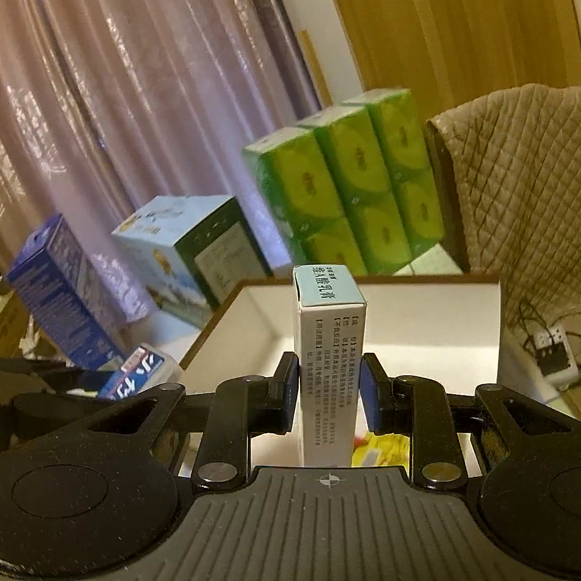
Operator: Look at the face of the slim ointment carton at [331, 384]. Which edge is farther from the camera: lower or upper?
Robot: Lower
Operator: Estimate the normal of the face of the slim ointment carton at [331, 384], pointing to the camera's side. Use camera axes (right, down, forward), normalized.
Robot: x=0.04, y=0.49, z=-0.87
